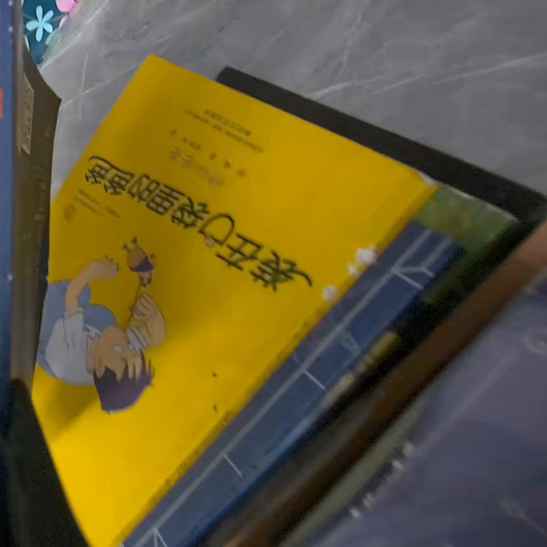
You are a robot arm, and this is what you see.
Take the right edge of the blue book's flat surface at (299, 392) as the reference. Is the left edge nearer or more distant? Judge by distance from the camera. more distant
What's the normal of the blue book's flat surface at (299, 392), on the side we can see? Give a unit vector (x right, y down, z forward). [-0.18, -0.06, -0.98]
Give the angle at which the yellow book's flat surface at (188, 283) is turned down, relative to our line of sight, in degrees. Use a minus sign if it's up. -9
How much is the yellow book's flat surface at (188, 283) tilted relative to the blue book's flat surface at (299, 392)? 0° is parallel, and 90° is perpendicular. 8 deg
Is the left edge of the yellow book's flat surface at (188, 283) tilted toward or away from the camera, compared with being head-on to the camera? away
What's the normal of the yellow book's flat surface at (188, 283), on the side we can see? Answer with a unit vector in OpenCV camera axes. [-0.29, -0.15, -0.95]
